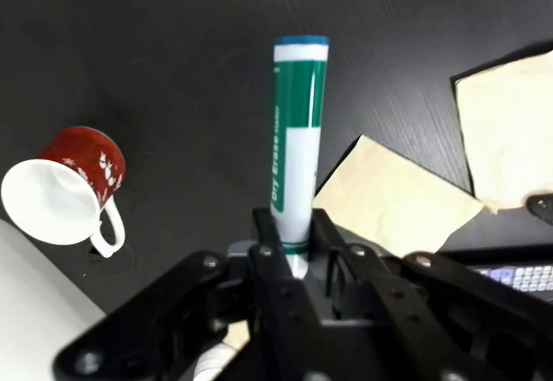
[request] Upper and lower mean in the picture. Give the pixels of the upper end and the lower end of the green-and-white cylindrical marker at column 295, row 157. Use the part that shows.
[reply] column 301, row 36 and column 291, row 271
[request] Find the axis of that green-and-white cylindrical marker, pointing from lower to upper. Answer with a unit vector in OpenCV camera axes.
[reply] x=0.02, y=-0.92, z=-0.40
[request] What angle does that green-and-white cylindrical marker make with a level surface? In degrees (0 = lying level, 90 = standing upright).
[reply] 5°.
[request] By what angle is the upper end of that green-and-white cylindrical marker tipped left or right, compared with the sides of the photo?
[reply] 2° right.
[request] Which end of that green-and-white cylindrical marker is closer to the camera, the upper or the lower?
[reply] Upper.
